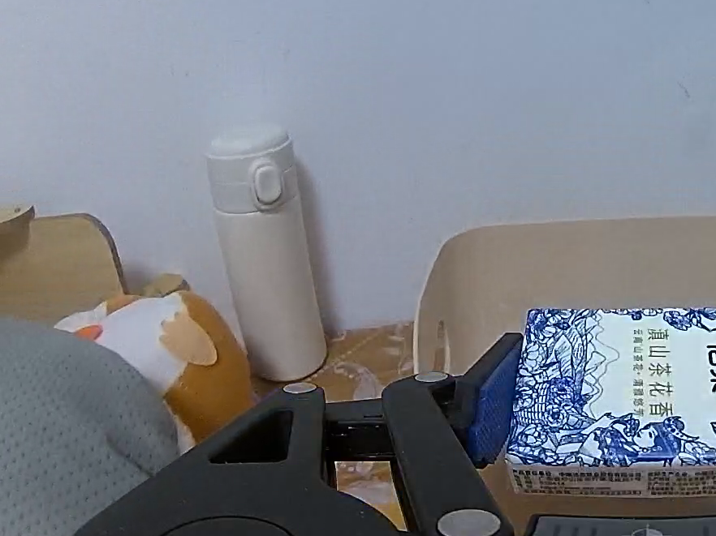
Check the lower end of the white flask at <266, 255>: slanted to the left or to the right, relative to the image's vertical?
to the right
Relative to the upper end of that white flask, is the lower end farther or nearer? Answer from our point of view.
farther
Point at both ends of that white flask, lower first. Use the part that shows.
<296, 379> and <248, 128>
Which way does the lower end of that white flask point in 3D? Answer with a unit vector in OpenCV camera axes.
(0.12, 0.88, 0.46)
